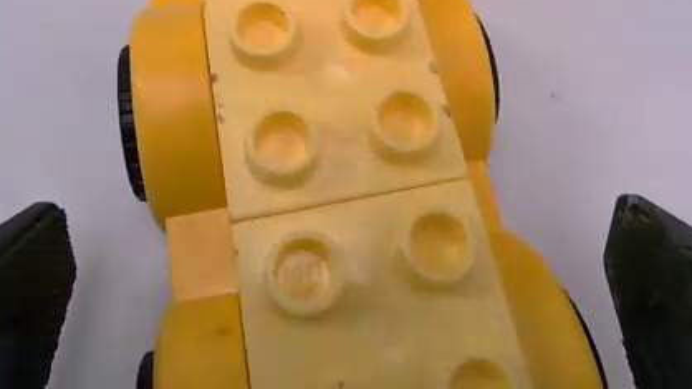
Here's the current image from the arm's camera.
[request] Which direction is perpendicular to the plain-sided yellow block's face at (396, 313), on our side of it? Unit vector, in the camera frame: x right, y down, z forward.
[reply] (0.11, -0.23, -0.97)
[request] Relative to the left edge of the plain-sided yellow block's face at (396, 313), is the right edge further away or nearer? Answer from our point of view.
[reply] further away
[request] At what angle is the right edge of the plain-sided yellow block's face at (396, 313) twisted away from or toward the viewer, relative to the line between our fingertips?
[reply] 6 degrees away from the viewer
